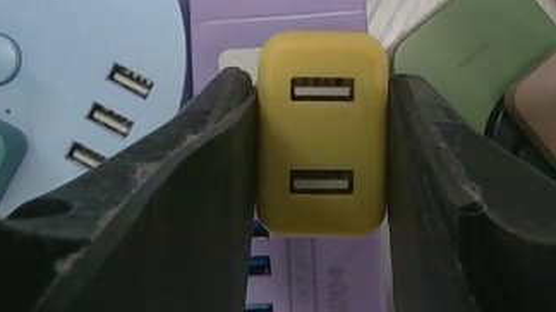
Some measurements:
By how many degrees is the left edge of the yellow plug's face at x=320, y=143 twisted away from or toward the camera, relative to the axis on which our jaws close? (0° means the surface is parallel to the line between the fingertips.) 2° toward
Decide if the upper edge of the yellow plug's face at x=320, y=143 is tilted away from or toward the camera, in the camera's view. Toward
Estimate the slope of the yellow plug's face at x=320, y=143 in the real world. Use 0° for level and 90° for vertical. 6°
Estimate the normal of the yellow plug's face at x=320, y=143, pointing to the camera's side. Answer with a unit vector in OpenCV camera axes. [-0.04, 0.20, -0.98]
